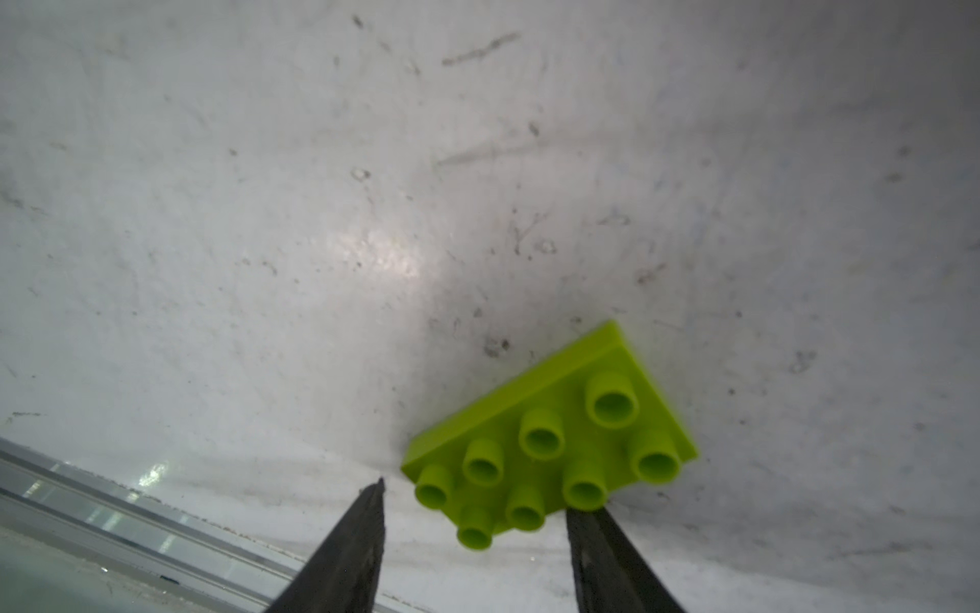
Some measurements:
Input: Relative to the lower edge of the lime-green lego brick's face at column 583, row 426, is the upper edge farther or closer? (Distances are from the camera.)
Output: Closer.
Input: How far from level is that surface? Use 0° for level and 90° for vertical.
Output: 3 degrees.
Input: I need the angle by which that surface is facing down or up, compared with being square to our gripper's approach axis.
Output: Up by 4 degrees.
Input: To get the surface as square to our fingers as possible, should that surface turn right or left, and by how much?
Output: Turn it right by 9 degrees.
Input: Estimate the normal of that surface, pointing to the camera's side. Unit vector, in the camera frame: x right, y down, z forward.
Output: (-0.14, 0.38, -0.91)
